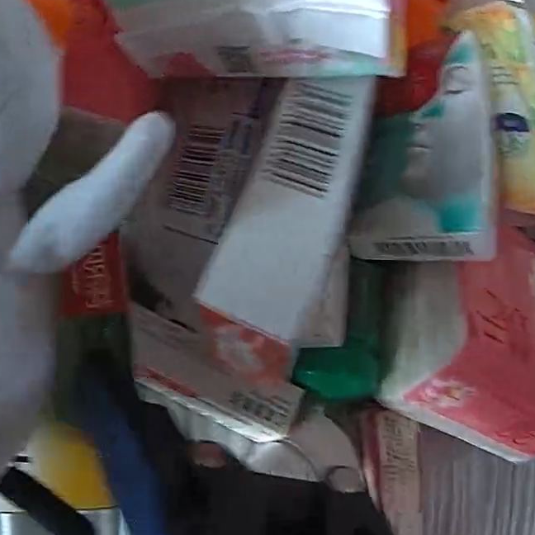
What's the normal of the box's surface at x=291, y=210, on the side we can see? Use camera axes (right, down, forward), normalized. (-0.02, -0.42, -0.91)
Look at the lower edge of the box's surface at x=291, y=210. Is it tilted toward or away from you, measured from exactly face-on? Toward.
